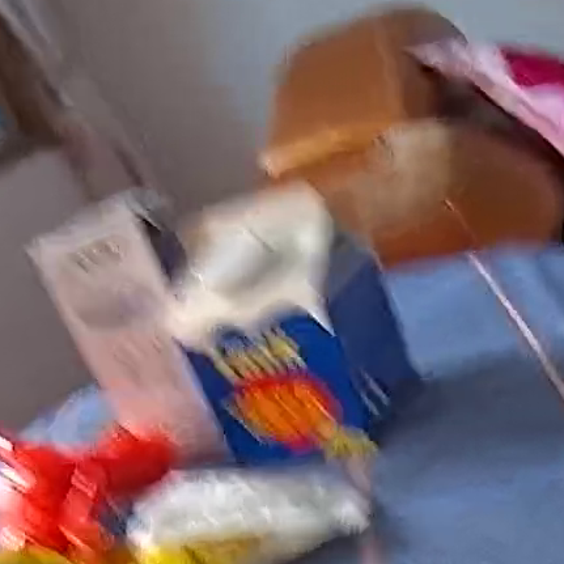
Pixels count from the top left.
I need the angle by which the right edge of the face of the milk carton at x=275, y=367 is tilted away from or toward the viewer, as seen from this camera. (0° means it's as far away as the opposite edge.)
25° toward

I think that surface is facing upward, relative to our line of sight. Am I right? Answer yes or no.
No

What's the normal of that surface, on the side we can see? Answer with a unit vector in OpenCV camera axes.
[-0.38, 0.35, -0.86]

